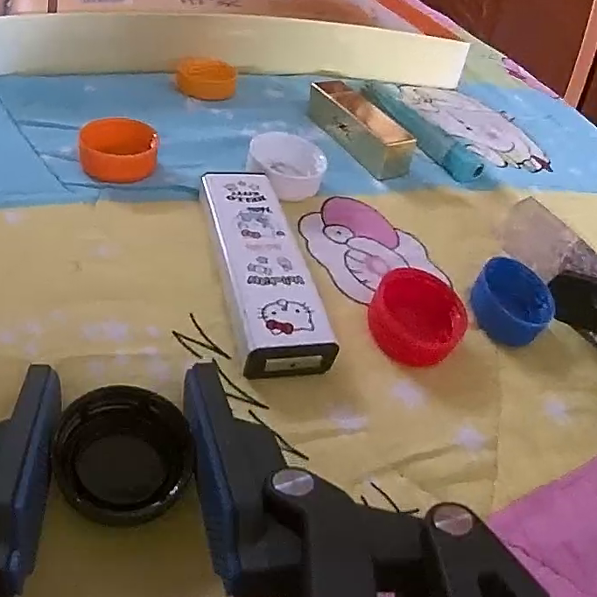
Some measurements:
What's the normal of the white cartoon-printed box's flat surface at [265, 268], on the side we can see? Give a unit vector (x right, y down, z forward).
x=0.25, y=-0.68, z=-0.68
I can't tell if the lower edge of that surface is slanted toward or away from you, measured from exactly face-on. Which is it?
toward me
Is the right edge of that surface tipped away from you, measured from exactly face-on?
yes
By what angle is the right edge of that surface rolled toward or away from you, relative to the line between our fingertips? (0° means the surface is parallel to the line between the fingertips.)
away from me by 1°
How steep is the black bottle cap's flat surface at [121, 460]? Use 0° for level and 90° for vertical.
24°
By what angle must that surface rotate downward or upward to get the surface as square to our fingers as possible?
turn it downward by 40°
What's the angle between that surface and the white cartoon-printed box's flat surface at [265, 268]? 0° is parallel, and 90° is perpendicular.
25°
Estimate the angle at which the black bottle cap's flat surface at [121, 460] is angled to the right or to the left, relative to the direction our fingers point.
to the left by 6°
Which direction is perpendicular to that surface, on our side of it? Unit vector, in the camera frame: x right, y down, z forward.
x=0.24, y=-0.32, z=-0.92
